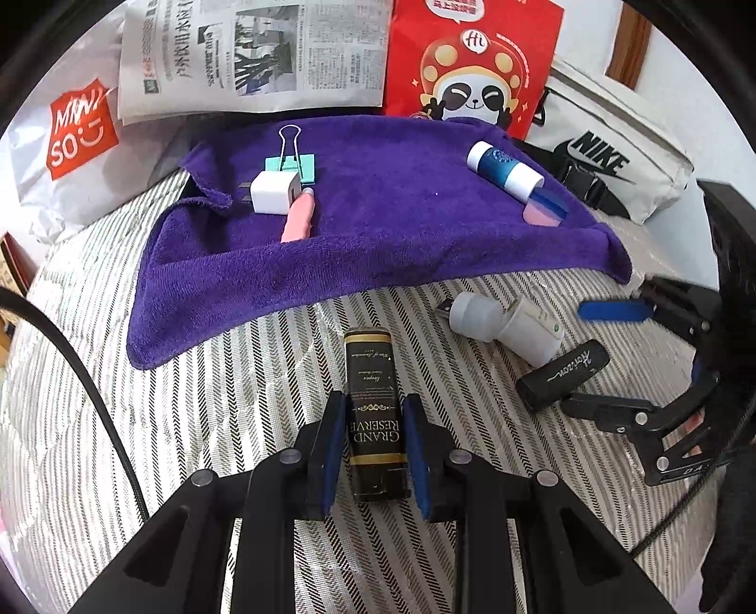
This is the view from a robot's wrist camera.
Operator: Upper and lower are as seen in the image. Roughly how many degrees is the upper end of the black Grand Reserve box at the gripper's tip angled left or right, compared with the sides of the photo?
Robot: Left by 4°
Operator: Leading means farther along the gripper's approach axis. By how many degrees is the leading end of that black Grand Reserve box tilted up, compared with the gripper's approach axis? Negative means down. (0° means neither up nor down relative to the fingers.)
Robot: 45
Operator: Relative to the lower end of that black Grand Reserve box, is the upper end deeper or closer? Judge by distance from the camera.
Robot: Deeper
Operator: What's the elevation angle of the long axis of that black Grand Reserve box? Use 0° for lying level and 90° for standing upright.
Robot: 1°
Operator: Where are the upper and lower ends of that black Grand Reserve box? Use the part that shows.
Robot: (x=367, y=329) and (x=380, y=500)
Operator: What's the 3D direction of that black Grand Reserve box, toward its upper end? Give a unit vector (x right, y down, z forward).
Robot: x=-0.08, y=-0.83, z=0.55
